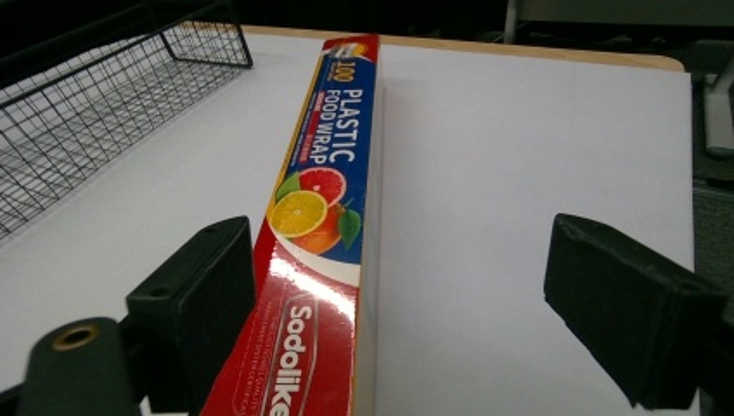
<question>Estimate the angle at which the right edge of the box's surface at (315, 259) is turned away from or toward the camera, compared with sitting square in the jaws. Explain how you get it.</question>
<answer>Normal (right, down, forward): (-0.10, -0.71, -0.69)
Line between the fingertips: (1.00, 0.01, 0.01)
Result: Toward the camera by 6 deg.</answer>
